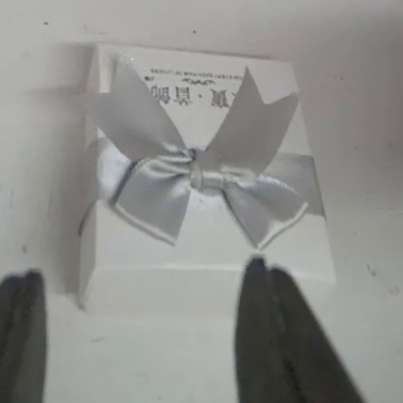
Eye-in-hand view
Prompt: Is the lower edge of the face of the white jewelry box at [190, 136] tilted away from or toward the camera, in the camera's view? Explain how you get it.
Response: Normal (right, down, forward): [0.25, -0.44, -0.86]
Result: toward the camera

